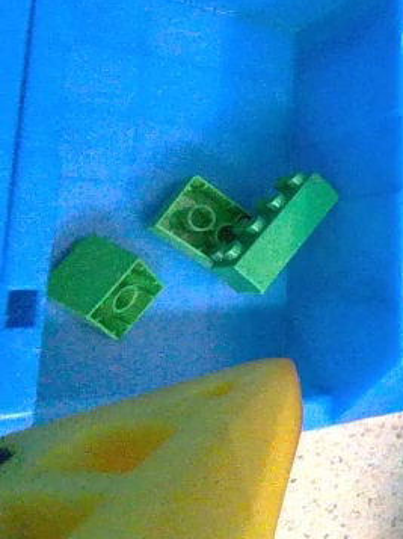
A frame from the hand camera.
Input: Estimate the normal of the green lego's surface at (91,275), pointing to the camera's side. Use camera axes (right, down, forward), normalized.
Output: (-0.35, -0.42, -0.84)
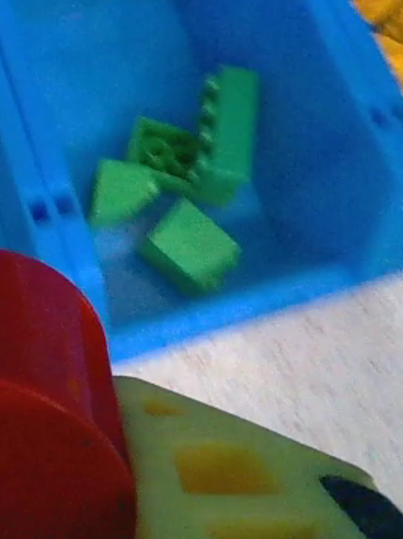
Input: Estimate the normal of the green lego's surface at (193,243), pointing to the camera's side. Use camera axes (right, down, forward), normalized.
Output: (0.27, -0.18, -0.94)
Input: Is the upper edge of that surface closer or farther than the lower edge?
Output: farther
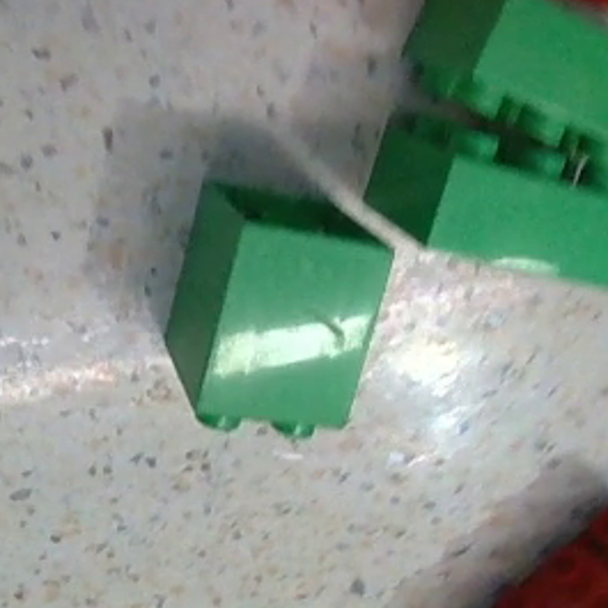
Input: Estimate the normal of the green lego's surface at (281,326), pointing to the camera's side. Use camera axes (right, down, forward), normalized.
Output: (0.31, 0.39, -0.87)
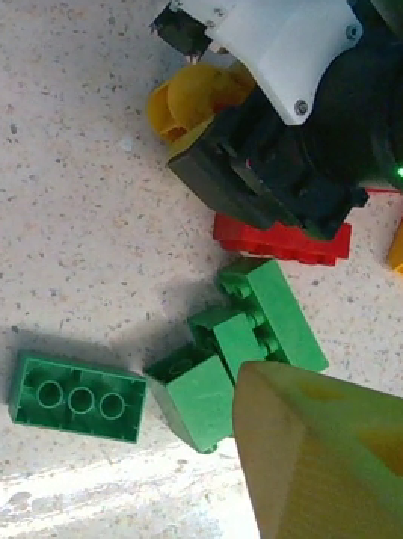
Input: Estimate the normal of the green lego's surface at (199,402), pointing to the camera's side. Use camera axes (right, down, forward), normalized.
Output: (0.41, 0.04, -0.91)
